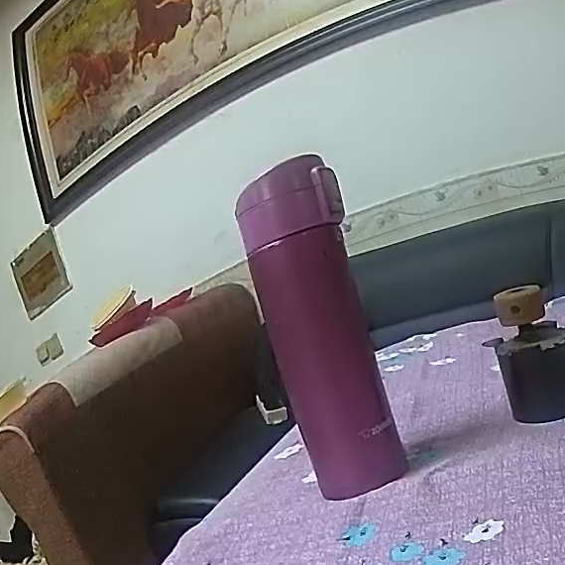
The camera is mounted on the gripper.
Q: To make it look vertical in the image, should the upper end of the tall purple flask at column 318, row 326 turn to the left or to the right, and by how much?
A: Turn it to the right by 15 deg
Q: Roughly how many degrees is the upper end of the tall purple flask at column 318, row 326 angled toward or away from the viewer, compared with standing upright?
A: Away from the viewer by 5 deg
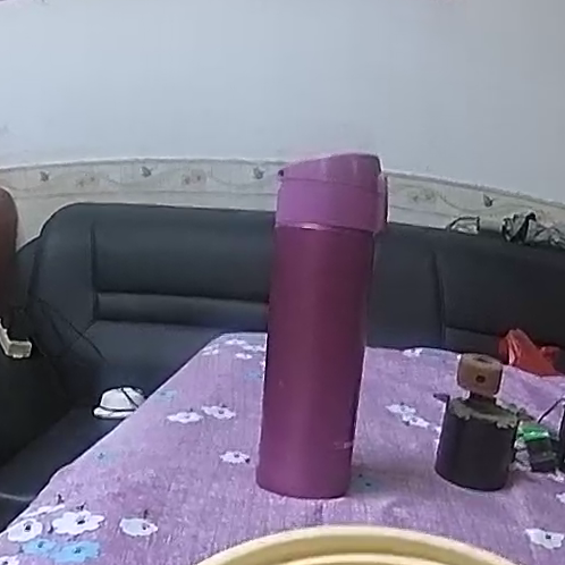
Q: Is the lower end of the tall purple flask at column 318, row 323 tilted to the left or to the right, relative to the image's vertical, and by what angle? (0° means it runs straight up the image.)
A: To the left by 5 deg
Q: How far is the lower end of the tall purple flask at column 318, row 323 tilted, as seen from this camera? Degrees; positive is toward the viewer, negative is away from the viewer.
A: -6
